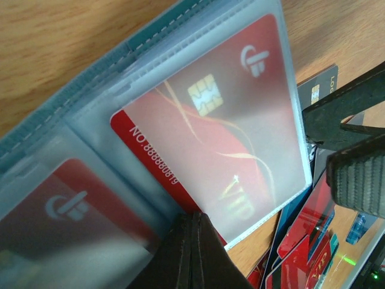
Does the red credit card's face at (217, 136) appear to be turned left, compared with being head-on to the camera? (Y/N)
N
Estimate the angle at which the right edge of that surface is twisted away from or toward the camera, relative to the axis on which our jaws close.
26° away from the camera.
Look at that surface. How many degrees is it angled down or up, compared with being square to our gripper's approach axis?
3° down.
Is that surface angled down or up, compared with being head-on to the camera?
Down.
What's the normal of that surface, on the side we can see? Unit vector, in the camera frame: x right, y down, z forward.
x=0.44, y=0.44, z=-0.78
